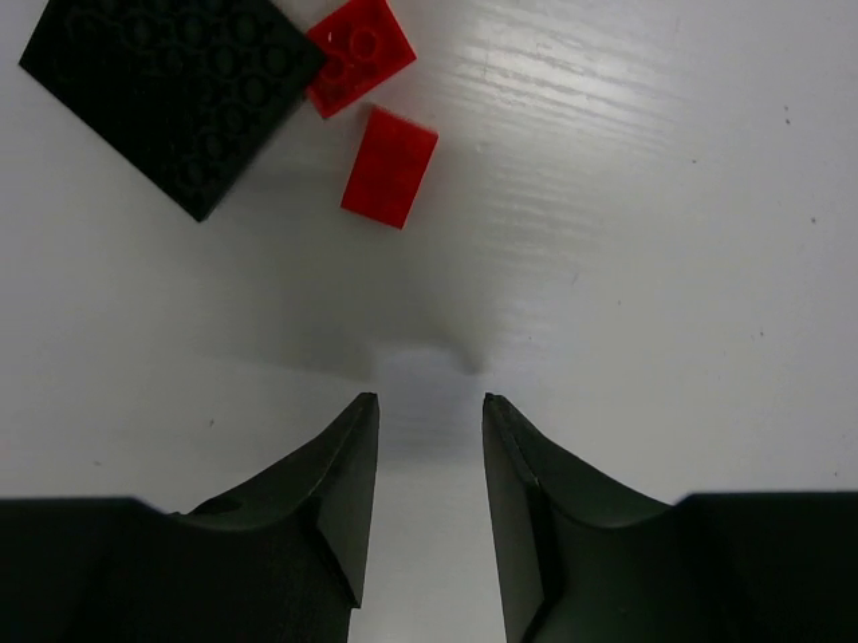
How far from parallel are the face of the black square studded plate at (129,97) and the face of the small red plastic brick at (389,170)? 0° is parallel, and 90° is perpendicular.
3 degrees.
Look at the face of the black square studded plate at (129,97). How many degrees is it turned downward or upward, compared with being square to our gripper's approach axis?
Up by 22 degrees.
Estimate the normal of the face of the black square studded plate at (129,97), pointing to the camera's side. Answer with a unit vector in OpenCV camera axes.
[-0.02, 0.44, -0.90]
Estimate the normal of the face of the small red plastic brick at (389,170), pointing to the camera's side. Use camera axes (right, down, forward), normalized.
[0.03, 0.47, -0.88]
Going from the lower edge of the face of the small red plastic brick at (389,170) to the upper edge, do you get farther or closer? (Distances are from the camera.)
Closer.
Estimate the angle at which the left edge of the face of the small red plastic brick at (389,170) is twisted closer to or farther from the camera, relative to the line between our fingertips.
Closer by 2 degrees.
